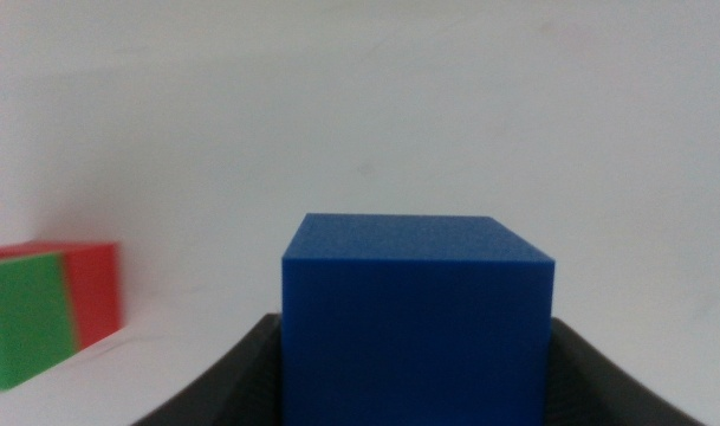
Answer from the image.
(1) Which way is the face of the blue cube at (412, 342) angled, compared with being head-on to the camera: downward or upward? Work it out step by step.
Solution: Normal (right, down, forward): [0.00, 0.13, -0.99]
Result: Down
